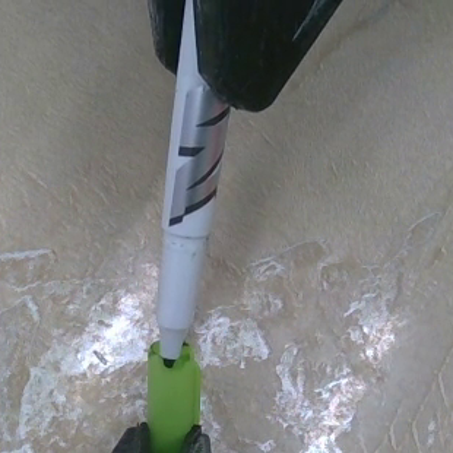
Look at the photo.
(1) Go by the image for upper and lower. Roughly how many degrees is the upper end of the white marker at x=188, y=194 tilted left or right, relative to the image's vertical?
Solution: 4° right.
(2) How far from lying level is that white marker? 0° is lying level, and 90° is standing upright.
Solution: 40°.
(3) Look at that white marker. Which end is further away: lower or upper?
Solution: Lower.
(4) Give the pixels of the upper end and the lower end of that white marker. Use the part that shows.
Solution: x=203, y=1 and x=175, y=360
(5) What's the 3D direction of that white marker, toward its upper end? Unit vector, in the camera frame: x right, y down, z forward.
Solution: [0.11, -0.93, -0.34]
